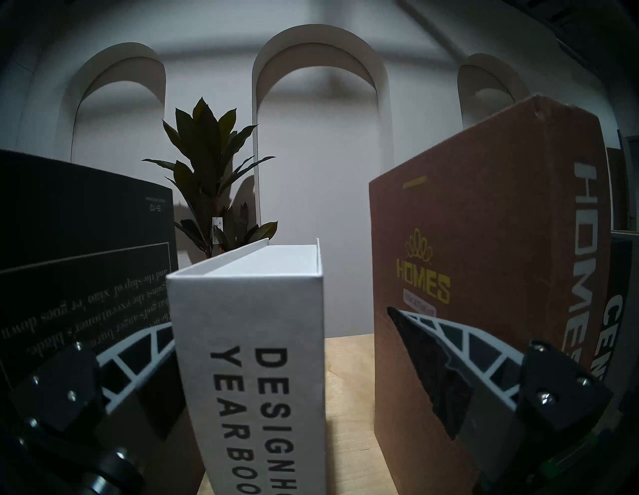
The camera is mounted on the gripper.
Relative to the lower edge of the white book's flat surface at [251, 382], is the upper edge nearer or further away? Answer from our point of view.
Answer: nearer
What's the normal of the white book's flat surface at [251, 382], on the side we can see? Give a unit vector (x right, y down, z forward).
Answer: (0.03, 0.10, -0.99)
